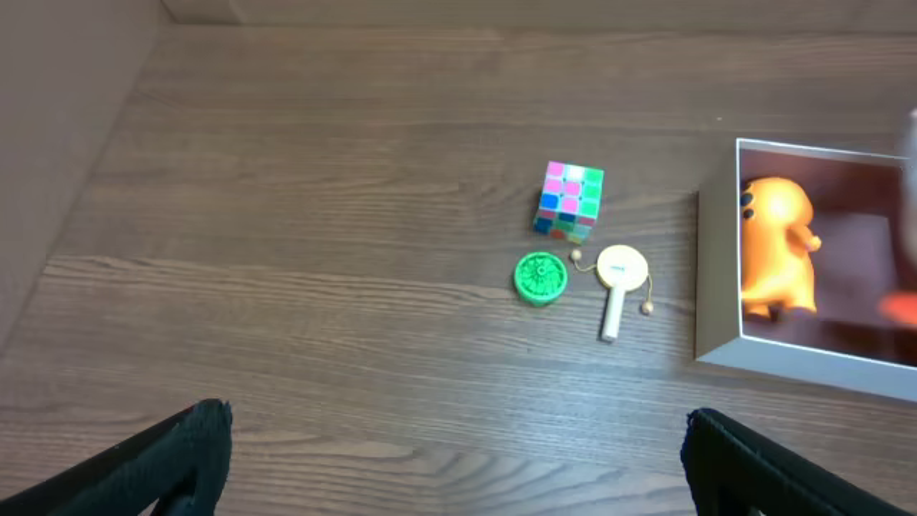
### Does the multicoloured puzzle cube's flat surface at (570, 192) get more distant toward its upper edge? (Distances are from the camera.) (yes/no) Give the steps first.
Normal (right, down, forward): [-0.08, -0.39, -0.92]
Result: yes

